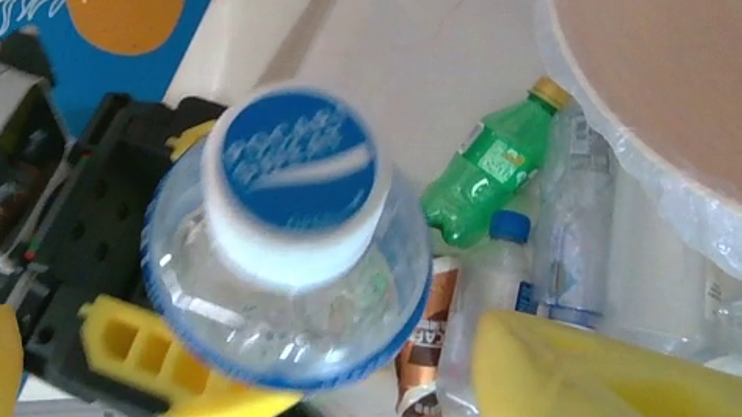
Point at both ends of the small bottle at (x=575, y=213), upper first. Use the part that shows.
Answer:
(x=582, y=106) and (x=567, y=323)
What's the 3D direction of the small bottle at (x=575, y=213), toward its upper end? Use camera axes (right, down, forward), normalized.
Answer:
x=0.18, y=-0.96, z=0.23
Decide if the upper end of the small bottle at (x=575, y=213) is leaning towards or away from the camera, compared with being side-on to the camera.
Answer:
Away from the camera.
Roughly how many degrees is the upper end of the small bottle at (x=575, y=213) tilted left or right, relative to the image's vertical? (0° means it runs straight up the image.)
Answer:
4 degrees right.
